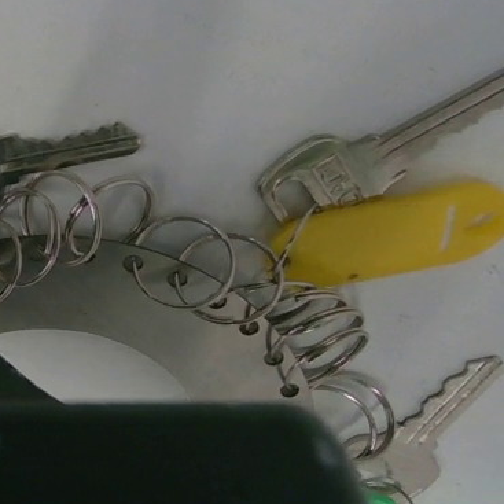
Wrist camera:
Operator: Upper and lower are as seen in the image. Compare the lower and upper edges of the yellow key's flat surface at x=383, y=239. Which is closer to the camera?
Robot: upper
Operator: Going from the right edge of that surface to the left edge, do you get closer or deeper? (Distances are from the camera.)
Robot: closer
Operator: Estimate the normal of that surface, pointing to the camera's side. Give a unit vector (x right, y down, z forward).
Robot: [0.28, 0.49, -0.83]
